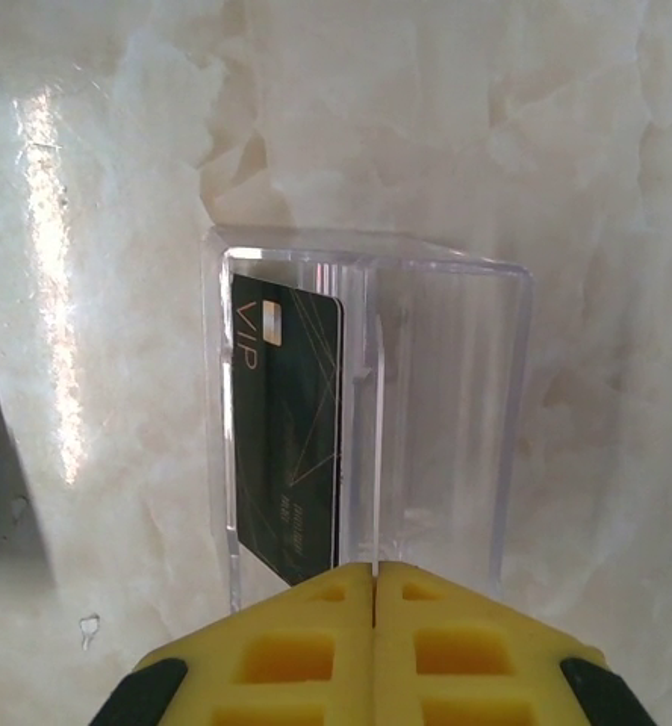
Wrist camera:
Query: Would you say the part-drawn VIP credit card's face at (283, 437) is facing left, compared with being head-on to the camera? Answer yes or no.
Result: Yes
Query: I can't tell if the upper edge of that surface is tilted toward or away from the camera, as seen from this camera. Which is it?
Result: Toward the camera
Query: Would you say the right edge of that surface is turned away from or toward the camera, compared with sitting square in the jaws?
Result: Toward the camera
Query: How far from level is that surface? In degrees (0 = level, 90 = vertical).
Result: 45 degrees
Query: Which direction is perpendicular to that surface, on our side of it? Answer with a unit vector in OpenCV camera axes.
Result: (-0.76, 0.15, -0.63)
